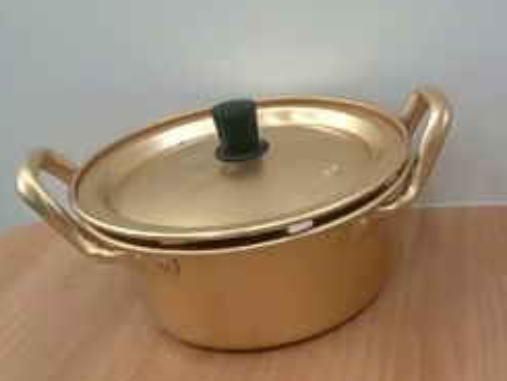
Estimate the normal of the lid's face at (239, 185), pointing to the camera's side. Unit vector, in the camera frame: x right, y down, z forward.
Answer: (-0.19, -0.91, -0.38)
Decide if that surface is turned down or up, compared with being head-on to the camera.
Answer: up
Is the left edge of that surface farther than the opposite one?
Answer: yes
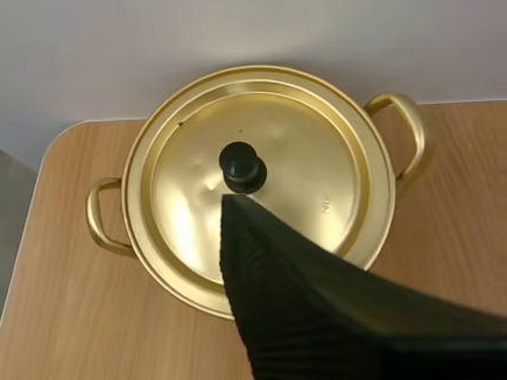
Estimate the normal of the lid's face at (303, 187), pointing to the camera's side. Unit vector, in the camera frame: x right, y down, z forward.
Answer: (-0.17, -0.33, -0.93)
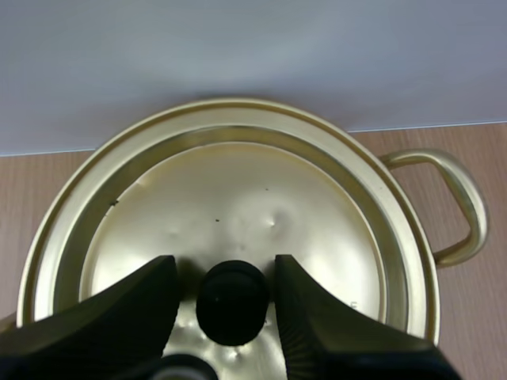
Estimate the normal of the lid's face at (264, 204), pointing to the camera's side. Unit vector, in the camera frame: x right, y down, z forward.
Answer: (0.00, -0.15, -0.99)
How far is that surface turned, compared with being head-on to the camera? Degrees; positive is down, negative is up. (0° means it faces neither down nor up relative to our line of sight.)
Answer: -6
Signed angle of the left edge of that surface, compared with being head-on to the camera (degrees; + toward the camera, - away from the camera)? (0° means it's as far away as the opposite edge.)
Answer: 2
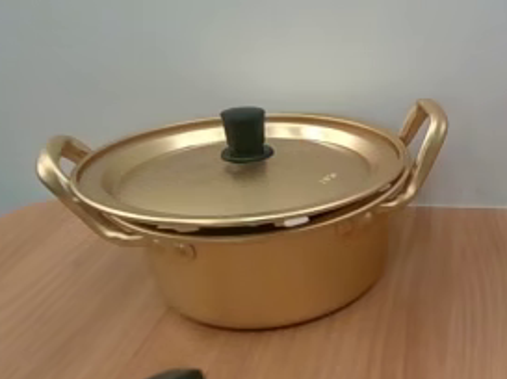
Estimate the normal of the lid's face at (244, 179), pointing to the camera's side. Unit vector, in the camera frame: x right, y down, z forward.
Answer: (-0.13, -0.92, -0.36)
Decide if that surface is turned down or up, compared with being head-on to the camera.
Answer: up
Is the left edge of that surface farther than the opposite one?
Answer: yes
